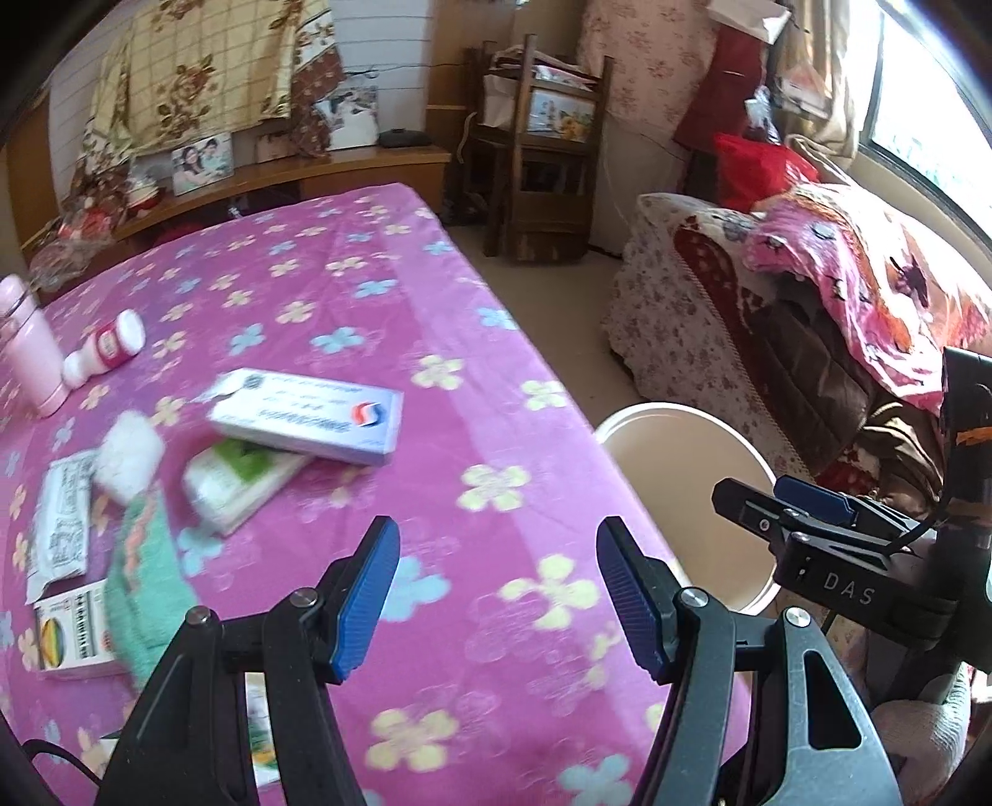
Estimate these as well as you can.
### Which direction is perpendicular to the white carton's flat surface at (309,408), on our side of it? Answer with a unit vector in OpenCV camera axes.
x=0.32, y=-0.63, z=-0.71

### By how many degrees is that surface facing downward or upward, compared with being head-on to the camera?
Up by 39 deg.

